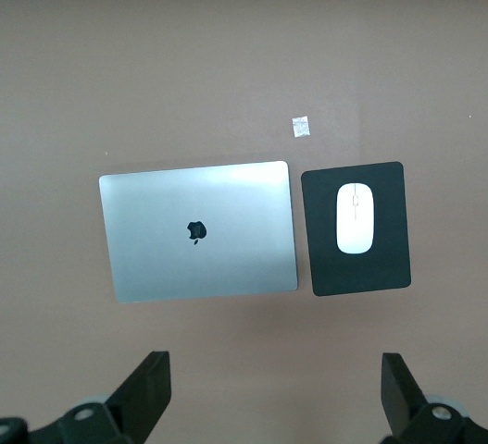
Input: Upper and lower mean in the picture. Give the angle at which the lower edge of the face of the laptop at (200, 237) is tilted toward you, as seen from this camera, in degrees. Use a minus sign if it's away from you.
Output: -10
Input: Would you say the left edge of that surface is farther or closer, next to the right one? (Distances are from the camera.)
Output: farther
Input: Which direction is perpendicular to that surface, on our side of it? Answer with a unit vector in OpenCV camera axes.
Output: [-0.17, 0.13, -0.98]
